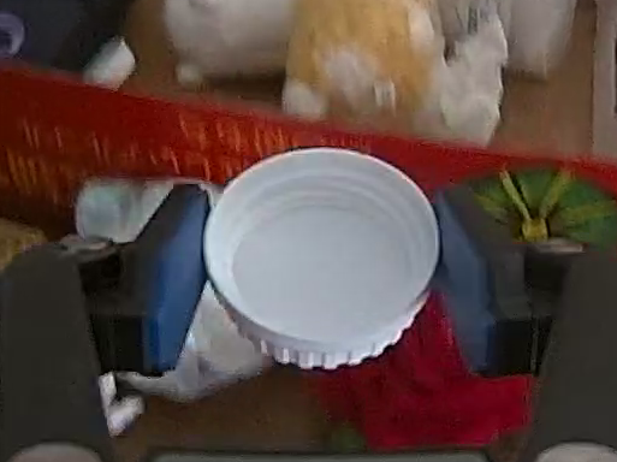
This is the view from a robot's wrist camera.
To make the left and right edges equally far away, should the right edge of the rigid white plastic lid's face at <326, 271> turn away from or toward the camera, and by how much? Turn it 2° away from the camera
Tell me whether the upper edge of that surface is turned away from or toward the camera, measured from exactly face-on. Away
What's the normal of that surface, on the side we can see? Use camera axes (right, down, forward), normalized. x=-0.05, y=-0.52, z=-0.85
